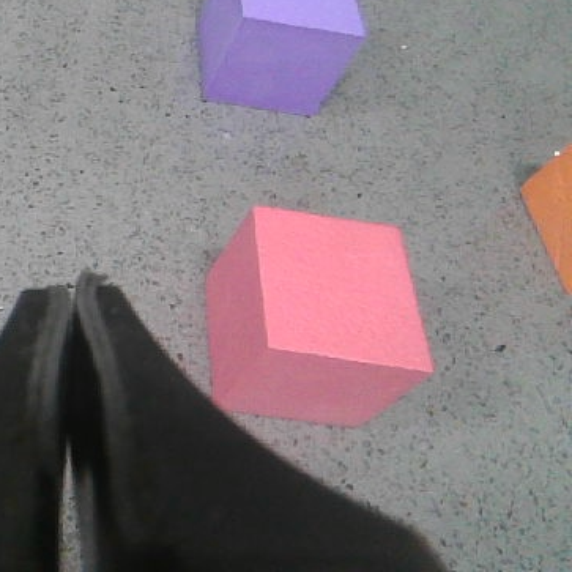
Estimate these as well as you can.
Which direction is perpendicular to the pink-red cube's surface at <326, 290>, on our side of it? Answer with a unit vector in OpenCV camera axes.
[0.38, -0.48, -0.79]
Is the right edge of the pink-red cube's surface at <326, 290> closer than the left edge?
no
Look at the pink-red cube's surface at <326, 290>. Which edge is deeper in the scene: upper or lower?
the upper edge
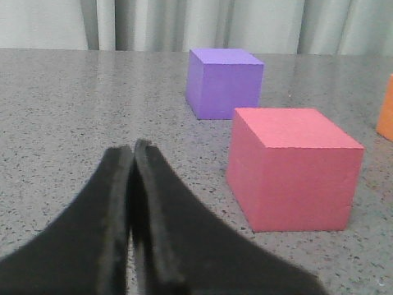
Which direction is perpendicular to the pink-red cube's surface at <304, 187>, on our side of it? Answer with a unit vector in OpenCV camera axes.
[0.18, 0.47, -0.86]
